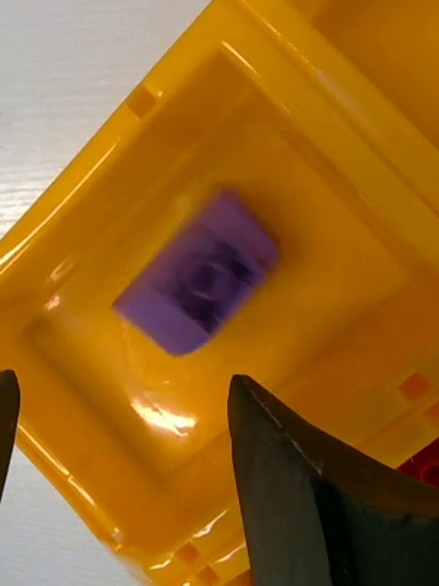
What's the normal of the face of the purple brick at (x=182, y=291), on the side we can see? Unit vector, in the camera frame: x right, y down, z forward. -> (0.06, -0.33, -0.94)
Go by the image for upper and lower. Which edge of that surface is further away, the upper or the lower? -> Upper.
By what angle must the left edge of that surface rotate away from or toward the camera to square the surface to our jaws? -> Turn it 4 degrees toward the camera.
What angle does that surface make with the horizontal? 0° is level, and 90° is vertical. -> 30 degrees.
